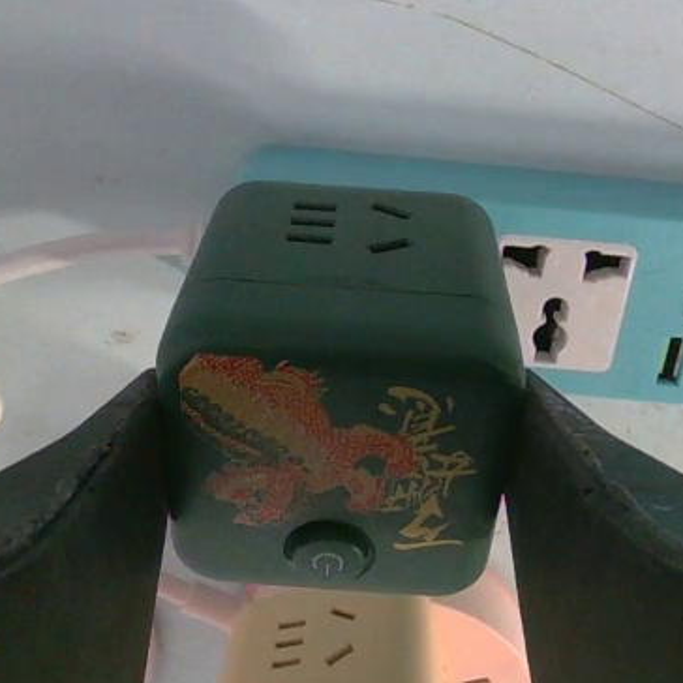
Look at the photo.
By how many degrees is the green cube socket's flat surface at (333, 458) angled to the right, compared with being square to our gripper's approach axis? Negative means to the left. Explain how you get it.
Normal (right, down, forward): [-0.06, 0.53, -0.84]
Fingers: [0.01, -0.81, 0.58]
Result: -3

